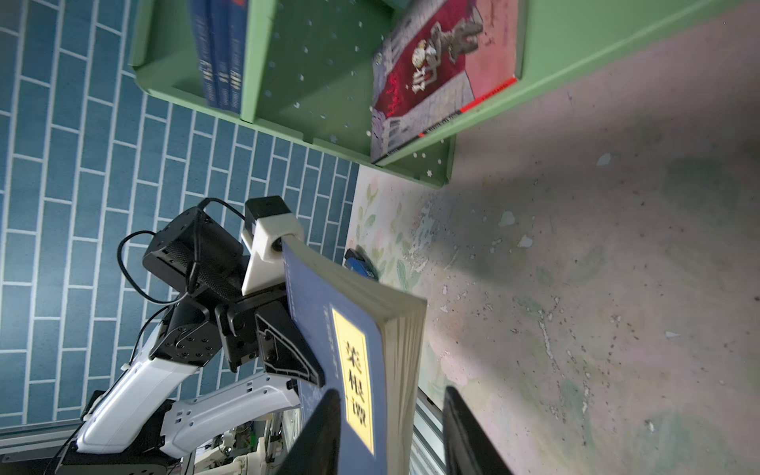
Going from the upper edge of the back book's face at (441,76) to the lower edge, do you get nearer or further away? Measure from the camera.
nearer
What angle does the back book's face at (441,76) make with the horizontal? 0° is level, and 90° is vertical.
4°
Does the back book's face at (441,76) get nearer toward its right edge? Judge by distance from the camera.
yes
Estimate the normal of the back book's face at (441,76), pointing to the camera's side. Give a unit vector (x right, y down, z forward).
[-0.87, -0.08, -0.48]
